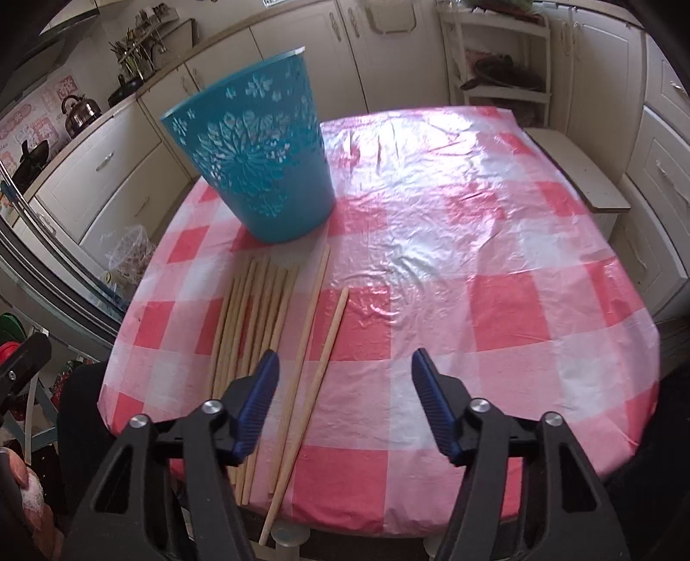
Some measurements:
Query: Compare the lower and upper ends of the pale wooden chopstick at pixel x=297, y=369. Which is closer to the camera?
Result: lower
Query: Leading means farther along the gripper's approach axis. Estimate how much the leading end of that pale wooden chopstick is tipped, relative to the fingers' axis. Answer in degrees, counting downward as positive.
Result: -43
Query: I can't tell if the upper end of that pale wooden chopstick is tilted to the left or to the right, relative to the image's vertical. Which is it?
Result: right
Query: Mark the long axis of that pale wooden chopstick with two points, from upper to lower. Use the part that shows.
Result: x=328, y=245 and x=270, y=492
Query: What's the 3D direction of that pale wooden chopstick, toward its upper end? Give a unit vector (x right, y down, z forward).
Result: [0.16, -0.81, 0.56]
